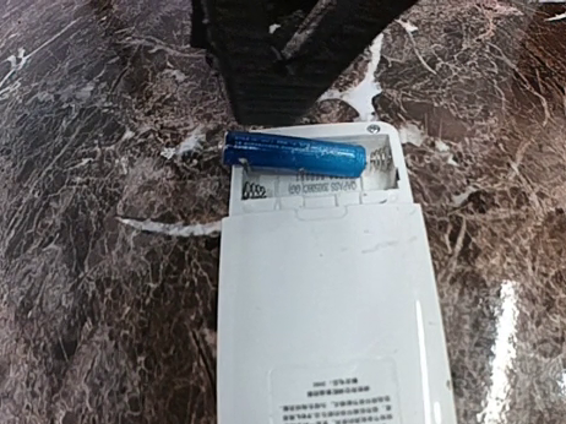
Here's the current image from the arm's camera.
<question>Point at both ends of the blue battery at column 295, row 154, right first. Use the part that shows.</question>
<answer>column 365, row 164 and column 224, row 147</answer>
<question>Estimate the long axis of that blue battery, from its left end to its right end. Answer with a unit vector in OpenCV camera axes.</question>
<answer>x=0.99, y=0.12, z=-0.05</answer>
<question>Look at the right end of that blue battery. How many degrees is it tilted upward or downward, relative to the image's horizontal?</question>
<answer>7 degrees downward</answer>
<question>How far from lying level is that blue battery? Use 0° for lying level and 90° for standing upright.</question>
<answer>9 degrees</answer>
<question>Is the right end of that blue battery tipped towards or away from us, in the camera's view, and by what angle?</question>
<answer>2 degrees towards us</answer>
